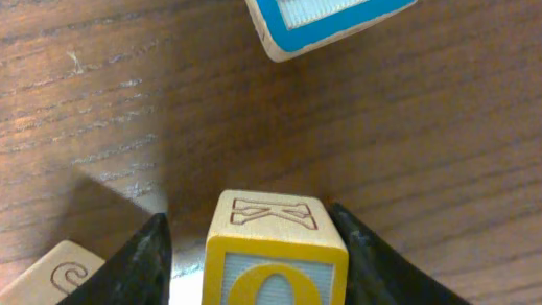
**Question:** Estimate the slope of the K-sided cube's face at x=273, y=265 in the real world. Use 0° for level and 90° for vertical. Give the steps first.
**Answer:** Normal (right, down, forward): (0.09, 0.17, -0.98)
Up: (0.06, 0.19, -0.98)
Result: 2 degrees

